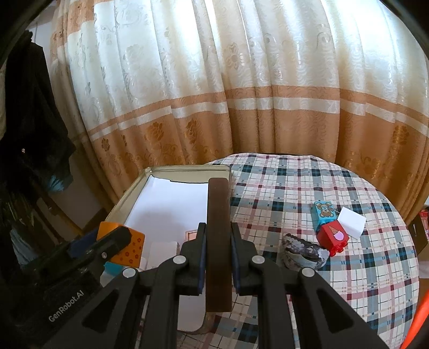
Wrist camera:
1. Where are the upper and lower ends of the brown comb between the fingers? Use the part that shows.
(218, 177) and (218, 314)
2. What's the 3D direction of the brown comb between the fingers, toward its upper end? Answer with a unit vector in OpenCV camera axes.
x=0.01, y=-0.79, z=0.61
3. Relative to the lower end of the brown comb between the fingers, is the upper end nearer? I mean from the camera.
No
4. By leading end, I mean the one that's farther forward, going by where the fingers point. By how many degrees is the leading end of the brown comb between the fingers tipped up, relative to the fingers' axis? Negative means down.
41
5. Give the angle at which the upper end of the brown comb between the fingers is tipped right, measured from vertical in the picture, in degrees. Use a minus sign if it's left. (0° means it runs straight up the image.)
0
